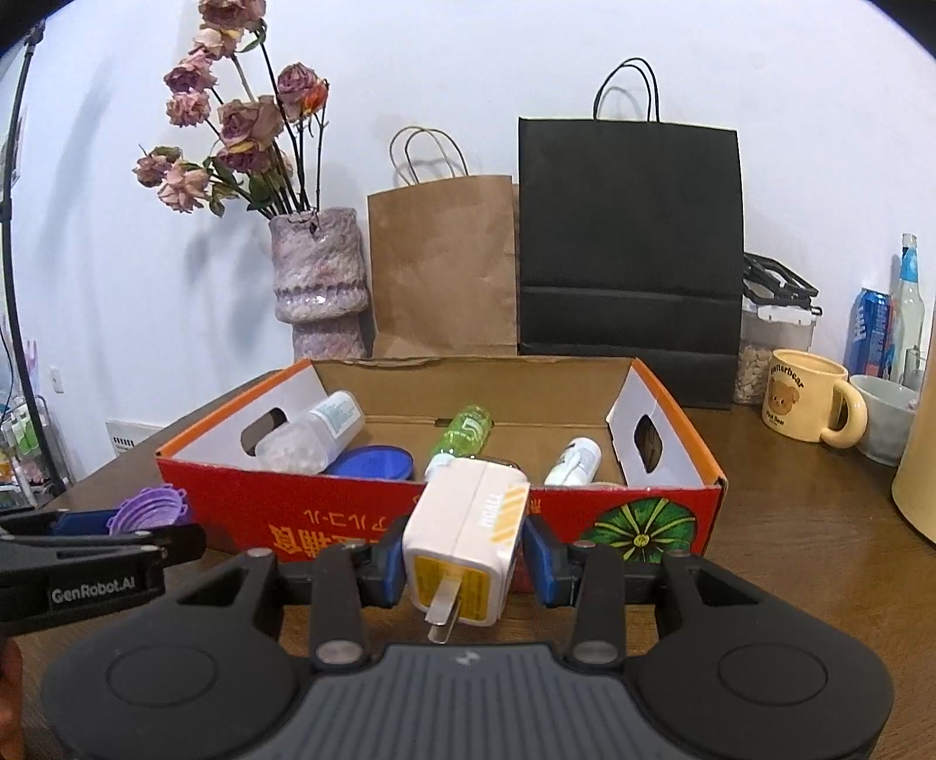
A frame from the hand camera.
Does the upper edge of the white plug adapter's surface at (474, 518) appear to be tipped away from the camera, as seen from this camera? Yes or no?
yes
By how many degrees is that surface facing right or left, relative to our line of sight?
right by 2°
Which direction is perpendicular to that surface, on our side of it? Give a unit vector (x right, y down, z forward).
[0.02, -0.83, -0.55]
